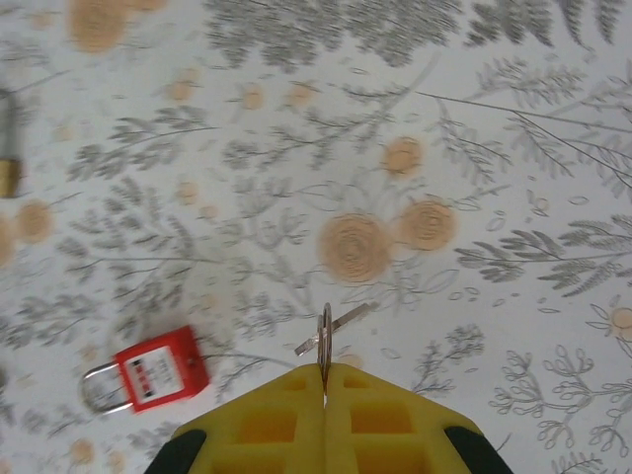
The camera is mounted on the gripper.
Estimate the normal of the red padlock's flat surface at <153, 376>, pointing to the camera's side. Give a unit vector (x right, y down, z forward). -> [-0.23, 0.04, -0.97]
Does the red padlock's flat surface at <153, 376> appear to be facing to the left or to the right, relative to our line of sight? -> Left
